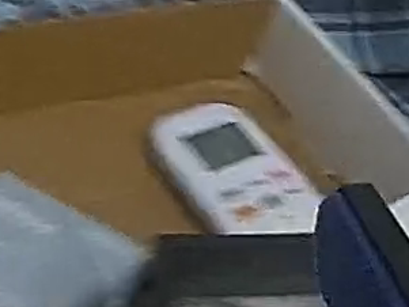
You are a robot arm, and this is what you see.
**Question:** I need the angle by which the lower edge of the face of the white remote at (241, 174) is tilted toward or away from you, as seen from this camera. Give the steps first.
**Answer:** Normal (right, down, forward): (0.16, -0.71, -0.69)
Result: 45° toward.

